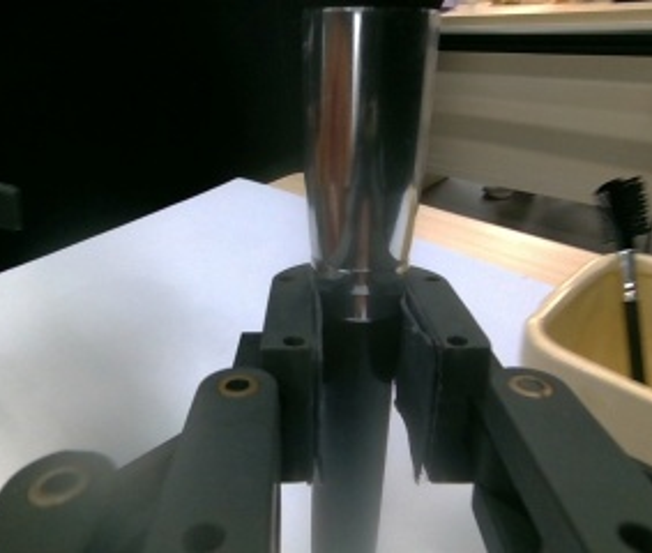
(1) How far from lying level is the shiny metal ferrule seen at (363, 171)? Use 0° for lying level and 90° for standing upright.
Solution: 77 degrees
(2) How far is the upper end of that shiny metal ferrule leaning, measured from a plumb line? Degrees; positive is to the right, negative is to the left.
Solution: 1
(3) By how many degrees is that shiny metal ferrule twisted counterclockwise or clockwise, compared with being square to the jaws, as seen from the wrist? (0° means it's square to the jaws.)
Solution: CCW by 4 degrees
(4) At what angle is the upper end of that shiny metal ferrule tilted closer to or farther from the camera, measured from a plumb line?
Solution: Farther by 13 degrees
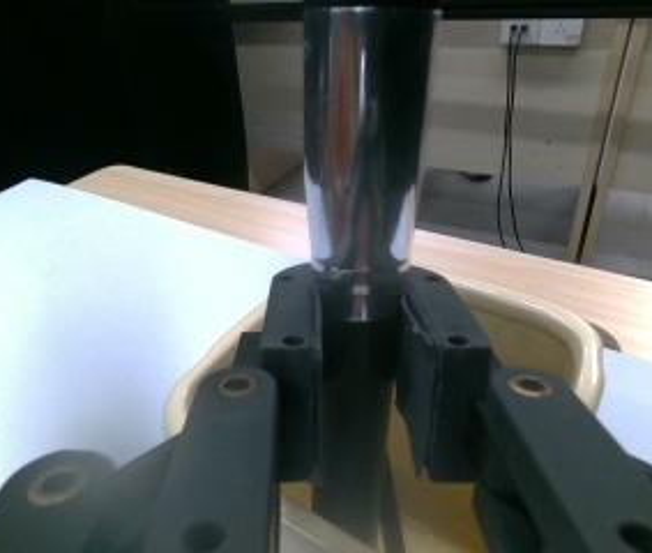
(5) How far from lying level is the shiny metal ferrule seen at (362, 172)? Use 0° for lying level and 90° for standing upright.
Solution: 78 degrees
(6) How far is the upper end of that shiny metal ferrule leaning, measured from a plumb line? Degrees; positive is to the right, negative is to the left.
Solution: 4
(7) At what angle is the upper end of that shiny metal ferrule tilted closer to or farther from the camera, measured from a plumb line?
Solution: Farther by 11 degrees
